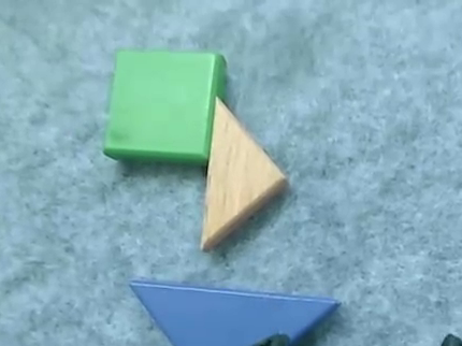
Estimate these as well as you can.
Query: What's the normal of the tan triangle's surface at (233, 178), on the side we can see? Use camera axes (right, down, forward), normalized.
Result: (-0.29, -0.24, -0.93)
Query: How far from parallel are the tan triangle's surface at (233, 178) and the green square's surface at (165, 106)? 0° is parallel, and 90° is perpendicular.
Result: 1°
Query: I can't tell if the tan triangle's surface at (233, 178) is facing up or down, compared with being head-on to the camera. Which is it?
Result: up
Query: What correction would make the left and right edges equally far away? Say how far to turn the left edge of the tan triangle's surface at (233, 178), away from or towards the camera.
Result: turn it 17° towards the camera
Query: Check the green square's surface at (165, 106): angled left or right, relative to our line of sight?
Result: left
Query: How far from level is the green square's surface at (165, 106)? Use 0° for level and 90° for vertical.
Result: 1°
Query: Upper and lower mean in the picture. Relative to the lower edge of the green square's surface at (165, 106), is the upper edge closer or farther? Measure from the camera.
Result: farther
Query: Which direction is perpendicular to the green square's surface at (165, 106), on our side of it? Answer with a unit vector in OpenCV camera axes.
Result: (-0.30, -0.25, -0.92)
